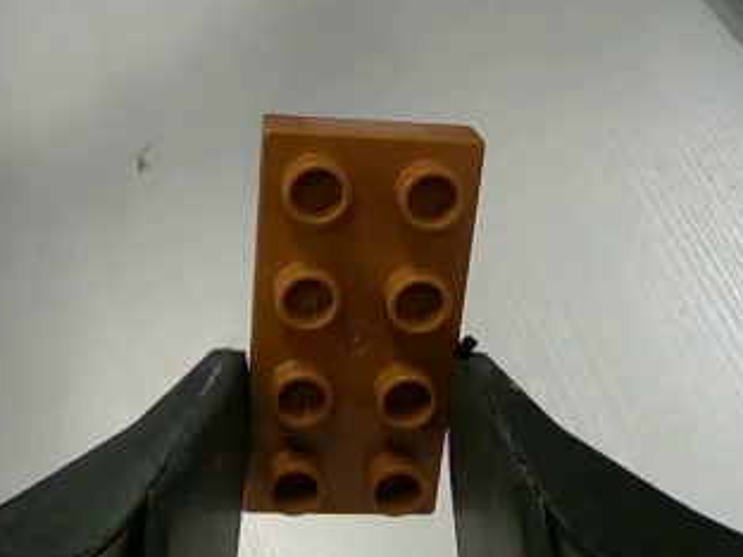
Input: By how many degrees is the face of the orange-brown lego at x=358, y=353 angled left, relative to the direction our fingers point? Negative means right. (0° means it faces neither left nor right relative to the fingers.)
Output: -4
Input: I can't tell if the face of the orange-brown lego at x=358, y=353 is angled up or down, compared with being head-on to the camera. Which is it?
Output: Down
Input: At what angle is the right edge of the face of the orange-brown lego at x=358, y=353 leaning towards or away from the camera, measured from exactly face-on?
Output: Away from the camera by 4 degrees
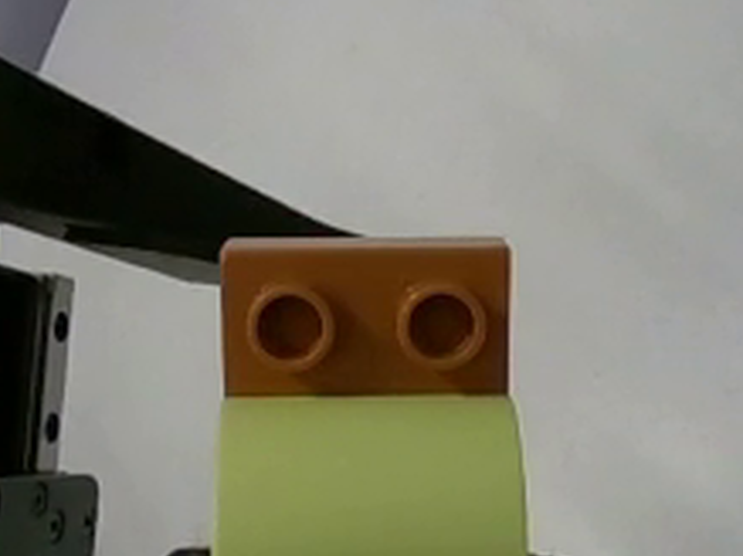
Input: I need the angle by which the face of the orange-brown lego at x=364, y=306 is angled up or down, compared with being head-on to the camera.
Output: Down by 2 degrees
